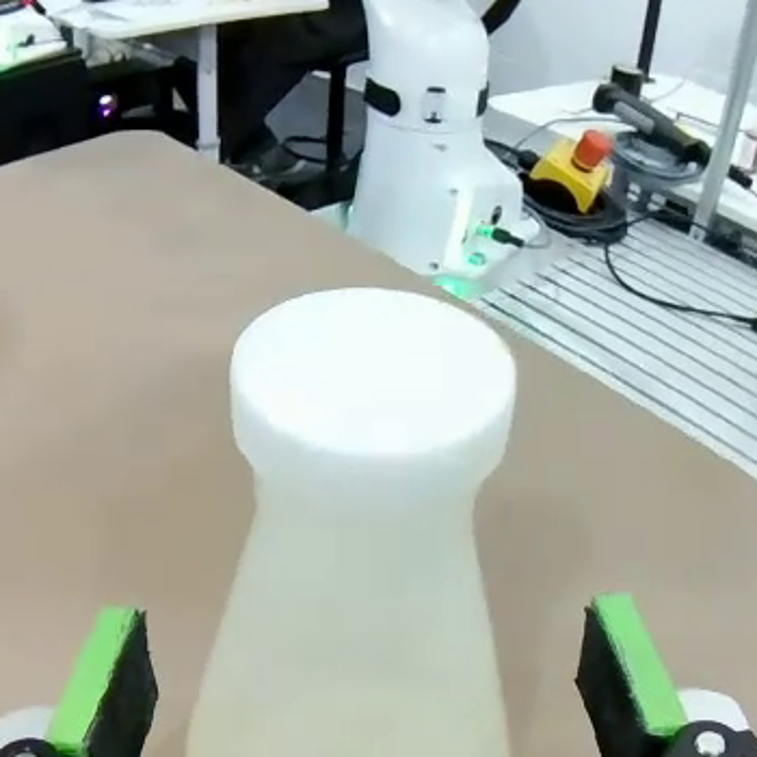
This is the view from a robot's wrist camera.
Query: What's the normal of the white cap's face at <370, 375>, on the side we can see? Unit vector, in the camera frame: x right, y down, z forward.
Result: (0.05, -0.81, -0.59)
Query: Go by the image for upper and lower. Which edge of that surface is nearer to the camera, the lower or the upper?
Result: The lower edge.
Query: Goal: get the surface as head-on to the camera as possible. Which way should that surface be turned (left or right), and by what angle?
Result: Turn it 5° left.
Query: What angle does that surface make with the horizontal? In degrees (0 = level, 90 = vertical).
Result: 1°.
